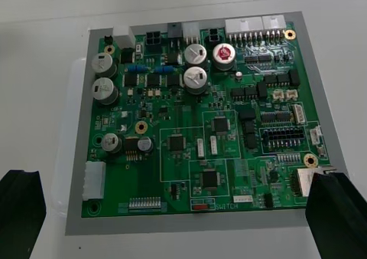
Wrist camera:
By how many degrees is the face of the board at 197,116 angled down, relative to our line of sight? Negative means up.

-13

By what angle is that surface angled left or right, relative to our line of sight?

left by 3°

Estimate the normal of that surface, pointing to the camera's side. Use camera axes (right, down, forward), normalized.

[-0.10, -0.19, -0.98]

